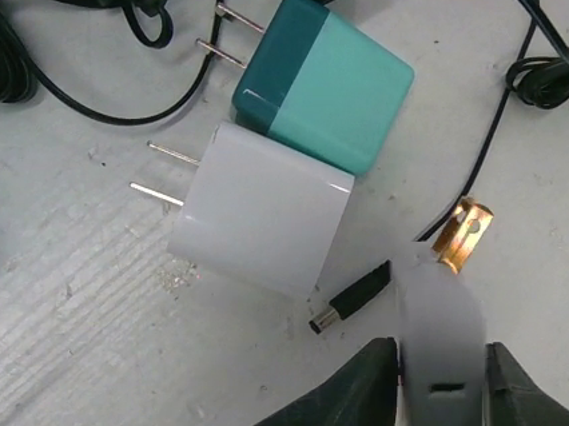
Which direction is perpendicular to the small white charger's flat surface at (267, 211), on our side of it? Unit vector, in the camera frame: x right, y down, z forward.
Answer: [0.10, -0.08, -0.99]
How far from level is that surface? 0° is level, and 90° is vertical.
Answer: 2°
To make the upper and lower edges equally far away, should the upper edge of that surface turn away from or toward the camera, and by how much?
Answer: turn it 5° toward the camera
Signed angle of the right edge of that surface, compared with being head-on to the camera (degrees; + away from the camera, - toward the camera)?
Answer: 4
